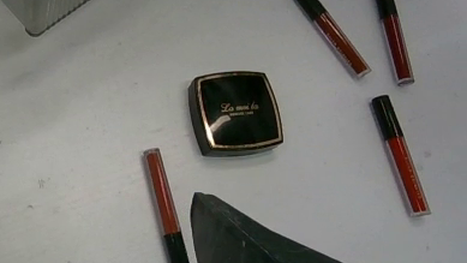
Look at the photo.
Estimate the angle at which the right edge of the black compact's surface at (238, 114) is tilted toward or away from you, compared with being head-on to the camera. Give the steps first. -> Normal (right, down, forward): x=0.39, y=-0.32, z=-0.86
Result: away by 25°
